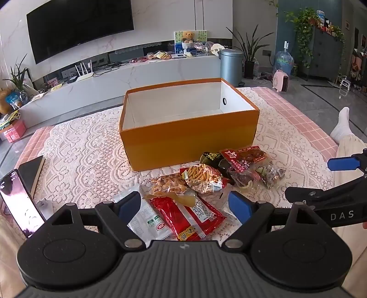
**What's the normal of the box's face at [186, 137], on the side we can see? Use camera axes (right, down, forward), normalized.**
(0.22, 0.65, -0.73)

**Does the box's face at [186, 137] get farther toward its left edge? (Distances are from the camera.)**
No.

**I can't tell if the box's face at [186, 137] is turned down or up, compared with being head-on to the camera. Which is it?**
Down.

